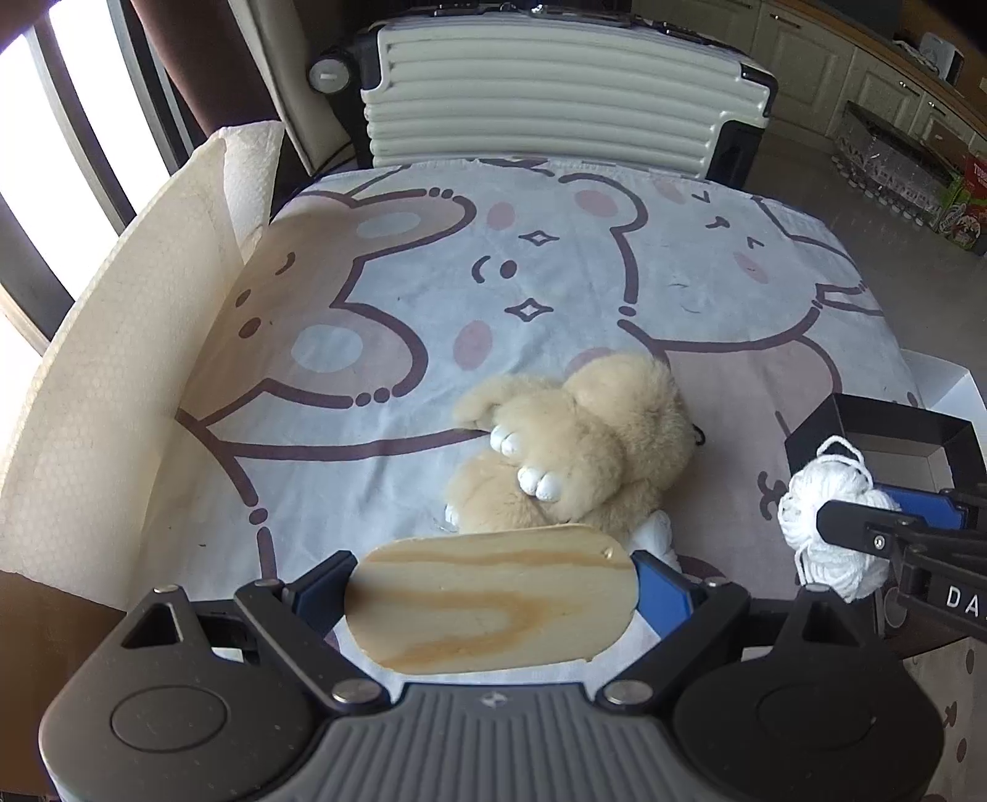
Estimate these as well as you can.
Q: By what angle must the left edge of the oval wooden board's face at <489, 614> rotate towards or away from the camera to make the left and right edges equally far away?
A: 0°
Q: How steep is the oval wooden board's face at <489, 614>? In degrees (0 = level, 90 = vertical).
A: 28°
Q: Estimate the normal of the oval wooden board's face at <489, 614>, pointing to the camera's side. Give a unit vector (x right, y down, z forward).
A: [0.00, -0.08, -1.00]
